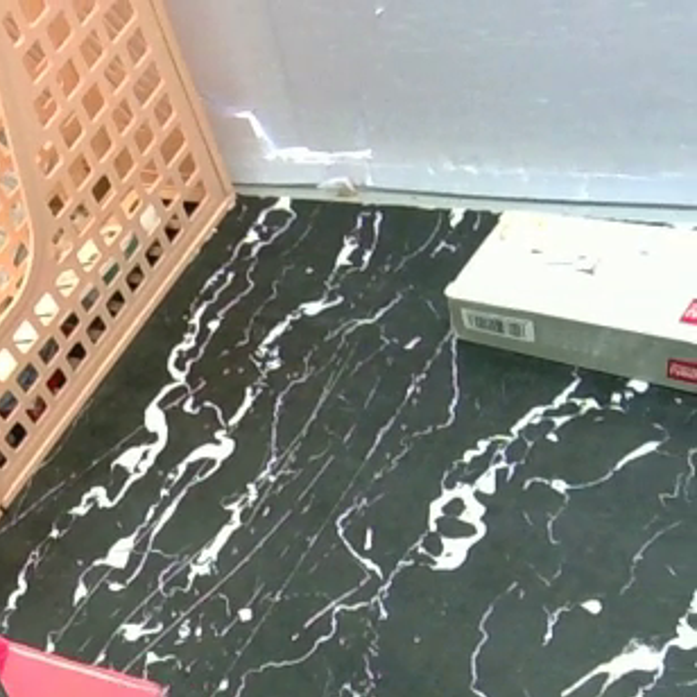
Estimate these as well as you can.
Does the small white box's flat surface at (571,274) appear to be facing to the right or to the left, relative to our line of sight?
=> left
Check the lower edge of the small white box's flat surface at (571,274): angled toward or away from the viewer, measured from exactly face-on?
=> toward
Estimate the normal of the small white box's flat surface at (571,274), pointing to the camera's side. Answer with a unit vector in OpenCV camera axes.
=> x=-0.25, y=-0.62, z=-0.74
